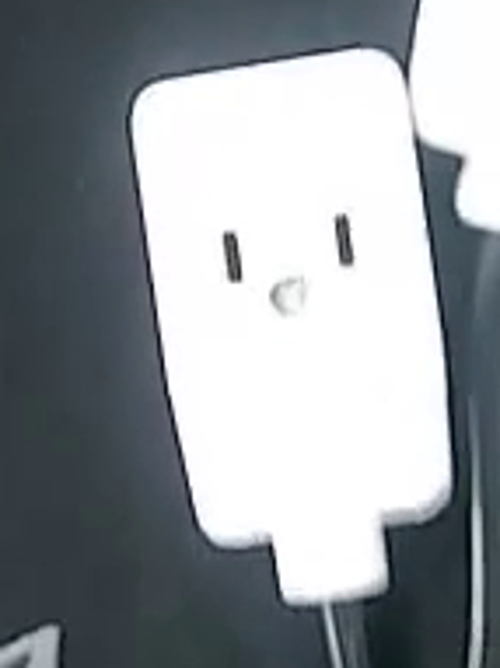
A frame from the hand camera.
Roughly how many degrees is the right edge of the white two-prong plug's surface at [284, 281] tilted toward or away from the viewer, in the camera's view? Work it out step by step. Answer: Normal (right, down, forward): [0.00, -0.02, -1.00]
Result: 1° away from the viewer
